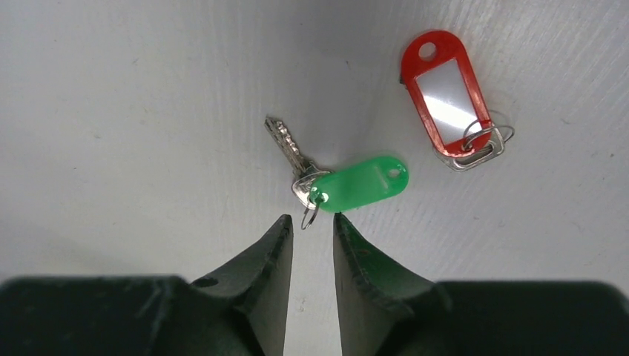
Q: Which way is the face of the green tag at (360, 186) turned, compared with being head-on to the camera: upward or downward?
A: Downward
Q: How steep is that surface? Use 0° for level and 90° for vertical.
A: 2°
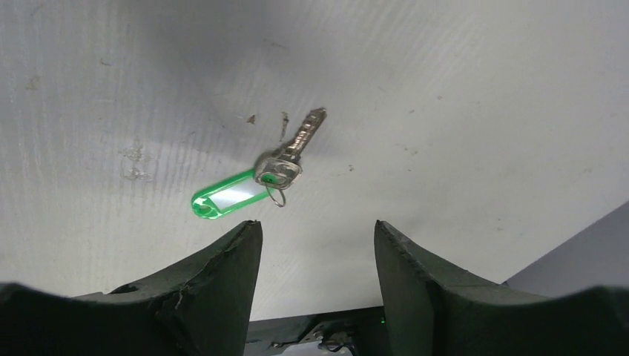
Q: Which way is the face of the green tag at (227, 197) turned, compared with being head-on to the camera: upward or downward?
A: Downward
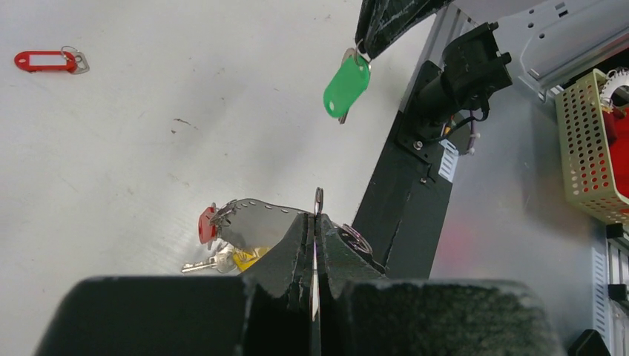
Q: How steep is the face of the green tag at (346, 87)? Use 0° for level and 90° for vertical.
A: 79°
